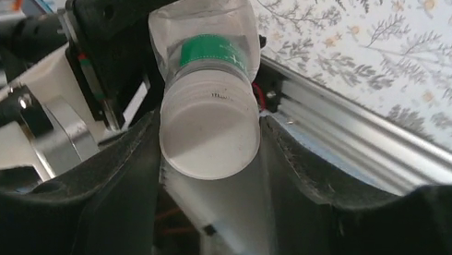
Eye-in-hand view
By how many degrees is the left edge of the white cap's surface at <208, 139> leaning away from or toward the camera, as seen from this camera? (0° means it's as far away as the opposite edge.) 0°.
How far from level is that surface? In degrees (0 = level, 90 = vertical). 55°.
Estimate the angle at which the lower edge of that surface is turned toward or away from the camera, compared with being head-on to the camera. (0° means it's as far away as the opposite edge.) Away by 36°.
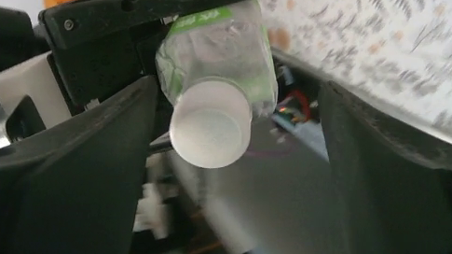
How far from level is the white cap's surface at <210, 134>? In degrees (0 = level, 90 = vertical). 59°.
